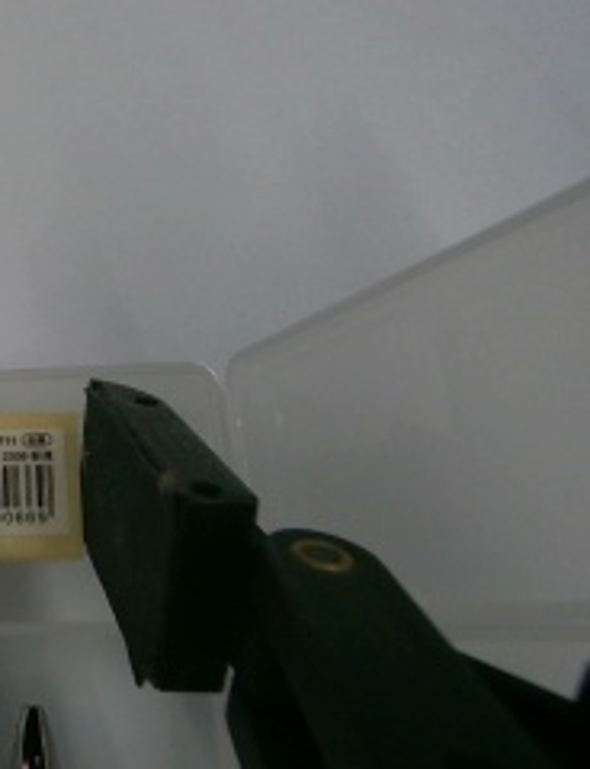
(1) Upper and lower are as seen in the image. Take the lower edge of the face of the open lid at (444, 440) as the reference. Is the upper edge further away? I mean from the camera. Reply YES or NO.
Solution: YES
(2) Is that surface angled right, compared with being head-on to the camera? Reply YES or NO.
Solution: YES
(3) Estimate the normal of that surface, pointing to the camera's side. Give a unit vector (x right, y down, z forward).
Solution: (0.35, -0.33, -0.88)
